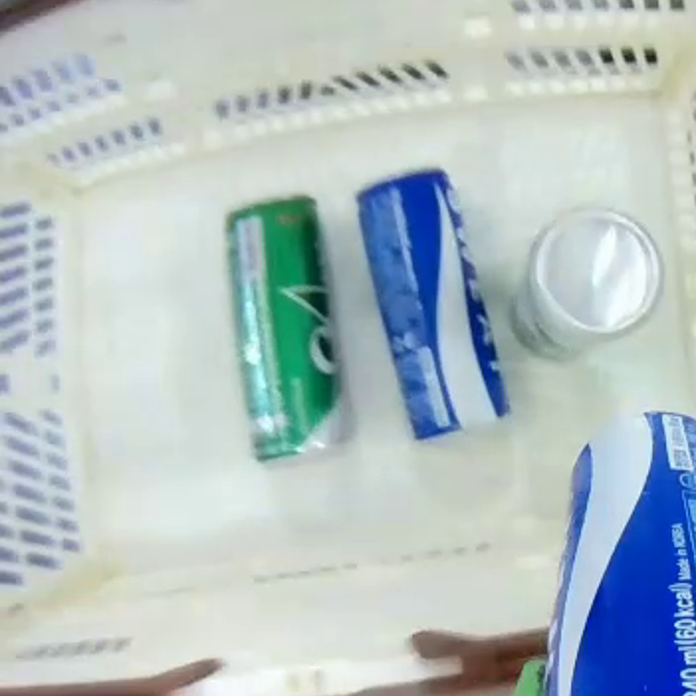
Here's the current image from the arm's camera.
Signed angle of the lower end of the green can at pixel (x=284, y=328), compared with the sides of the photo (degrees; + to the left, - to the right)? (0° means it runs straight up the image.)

-7

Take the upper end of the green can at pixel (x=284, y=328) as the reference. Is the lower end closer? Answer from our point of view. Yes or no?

yes

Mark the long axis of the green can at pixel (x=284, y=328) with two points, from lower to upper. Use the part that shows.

(x=302, y=455) and (x=272, y=200)

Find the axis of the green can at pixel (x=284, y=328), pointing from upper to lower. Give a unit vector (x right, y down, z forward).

(0.15, 0.98, -0.12)

